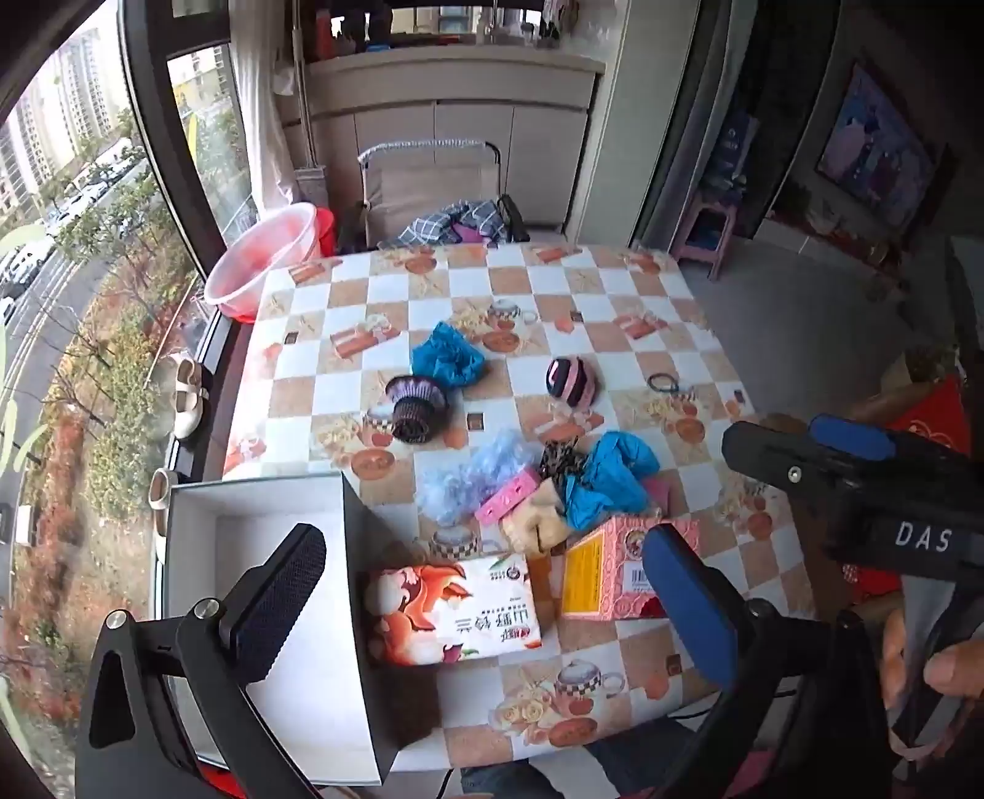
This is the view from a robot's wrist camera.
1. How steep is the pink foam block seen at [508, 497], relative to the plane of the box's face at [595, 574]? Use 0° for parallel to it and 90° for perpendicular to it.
38 degrees.
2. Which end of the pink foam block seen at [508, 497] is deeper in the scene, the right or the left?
The left end.
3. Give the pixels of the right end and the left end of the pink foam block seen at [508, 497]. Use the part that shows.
[536, 472] and [479, 522]
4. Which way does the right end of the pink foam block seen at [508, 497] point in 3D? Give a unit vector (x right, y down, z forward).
[0.70, -0.70, -0.15]
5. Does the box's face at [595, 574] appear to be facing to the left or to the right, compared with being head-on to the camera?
To the left.
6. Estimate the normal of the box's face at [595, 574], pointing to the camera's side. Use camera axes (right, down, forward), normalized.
[-0.99, -0.11, -0.03]
